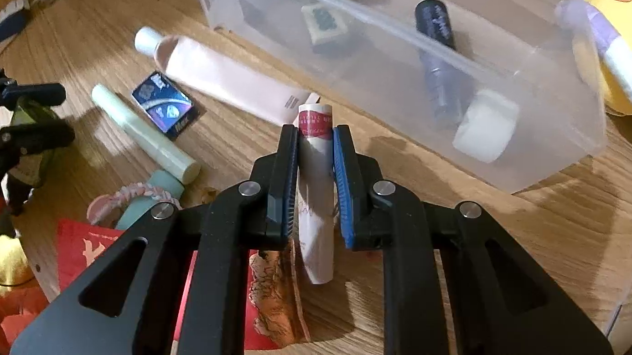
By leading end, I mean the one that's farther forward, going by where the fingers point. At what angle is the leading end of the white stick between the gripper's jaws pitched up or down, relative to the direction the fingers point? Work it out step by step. Ends: upper (313, 104); lower (317, 283)
Axis, lower to upper (right, down, forward): x=-0.02, y=-0.98, z=-0.18
Fingers: x=-0.02, y=-0.61, z=0.79
Result: Up by 63°.
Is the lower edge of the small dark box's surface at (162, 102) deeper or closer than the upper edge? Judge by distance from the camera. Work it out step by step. Normal (right, down, forward): x=0.02, y=-0.28, z=-0.96
Result: Closer.
